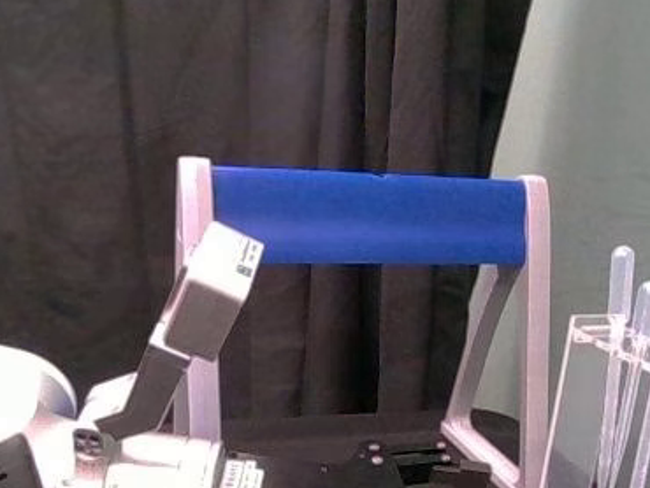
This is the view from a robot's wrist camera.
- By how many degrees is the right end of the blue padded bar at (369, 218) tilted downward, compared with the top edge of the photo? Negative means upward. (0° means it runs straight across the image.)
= 3
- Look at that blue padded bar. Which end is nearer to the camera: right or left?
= Left
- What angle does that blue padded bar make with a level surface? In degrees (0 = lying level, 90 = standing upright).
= 3°
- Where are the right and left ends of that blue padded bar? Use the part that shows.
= (528, 227) and (211, 209)
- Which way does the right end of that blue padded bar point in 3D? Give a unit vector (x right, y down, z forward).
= x=0.95, y=0.04, z=0.30
